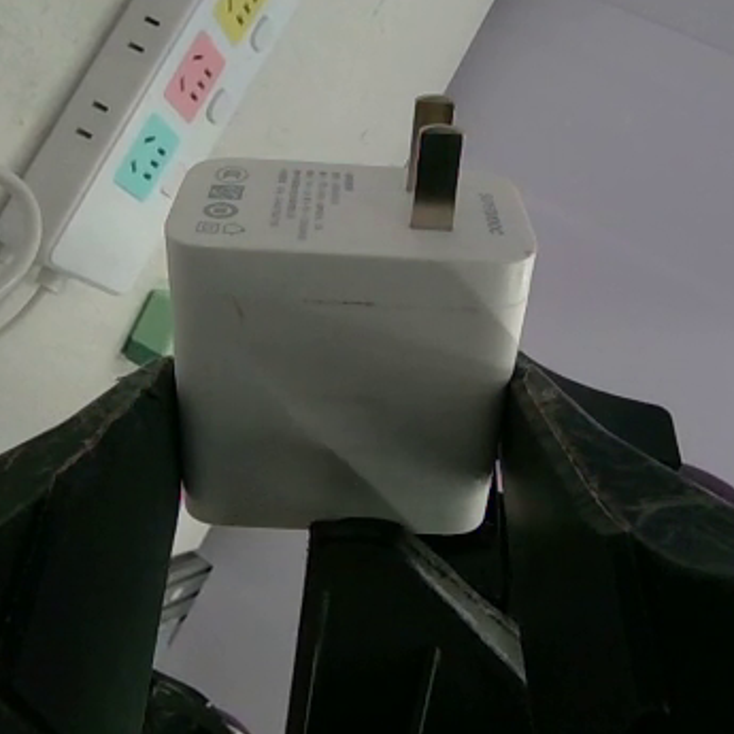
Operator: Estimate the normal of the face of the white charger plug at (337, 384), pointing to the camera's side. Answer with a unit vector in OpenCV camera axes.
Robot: x=0.01, y=0.60, z=-0.80
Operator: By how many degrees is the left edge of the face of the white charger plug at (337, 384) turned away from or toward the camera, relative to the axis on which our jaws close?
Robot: 2 degrees toward
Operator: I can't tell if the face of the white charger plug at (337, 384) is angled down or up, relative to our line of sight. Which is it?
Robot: Down
